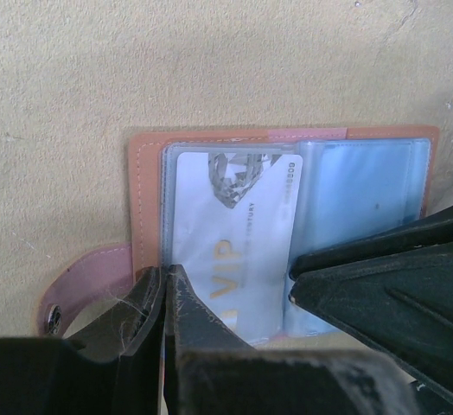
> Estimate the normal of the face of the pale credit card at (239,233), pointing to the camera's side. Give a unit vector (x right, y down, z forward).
x=0.39, y=0.22, z=-0.89
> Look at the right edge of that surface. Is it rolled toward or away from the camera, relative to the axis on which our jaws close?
away
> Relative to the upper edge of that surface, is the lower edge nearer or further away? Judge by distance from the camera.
further away
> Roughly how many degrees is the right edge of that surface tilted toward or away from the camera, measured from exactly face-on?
away by 26 degrees
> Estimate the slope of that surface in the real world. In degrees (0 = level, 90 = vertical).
4 degrees
